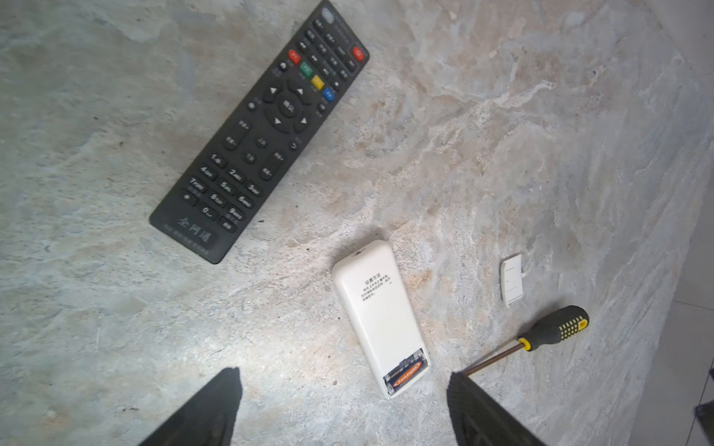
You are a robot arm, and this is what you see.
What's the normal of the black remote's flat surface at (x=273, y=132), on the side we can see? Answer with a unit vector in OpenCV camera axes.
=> [0.42, 0.08, -0.91]
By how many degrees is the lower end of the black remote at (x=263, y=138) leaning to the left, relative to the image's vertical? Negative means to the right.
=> 35
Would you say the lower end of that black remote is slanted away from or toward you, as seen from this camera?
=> toward
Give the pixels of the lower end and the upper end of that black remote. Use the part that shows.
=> (x=186, y=247) and (x=346, y=21)
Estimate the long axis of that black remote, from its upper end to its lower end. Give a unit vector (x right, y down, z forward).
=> [-0.55, 0.82, -0.19]
